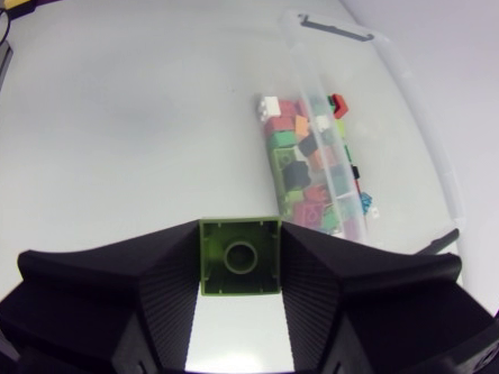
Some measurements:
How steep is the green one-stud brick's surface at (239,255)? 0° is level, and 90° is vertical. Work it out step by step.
Normal (right, down, forward): (0.01, 0.08, -1.00)
Up: (0.29, -0.28, -0.91)
Result: 27°
